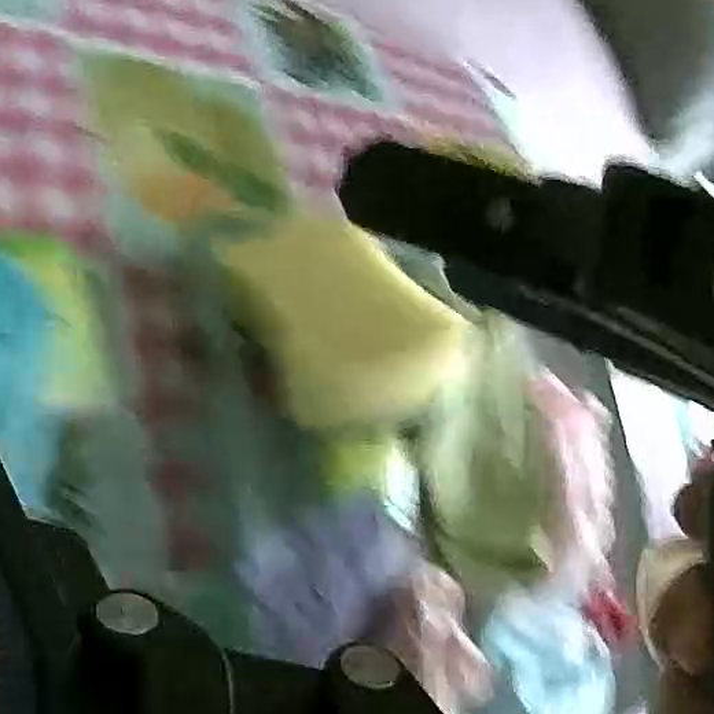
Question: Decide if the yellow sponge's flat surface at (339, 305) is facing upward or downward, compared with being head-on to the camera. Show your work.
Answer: Normal (right, down, forward): [0.16, -0.75, -0.64]
Result: Up

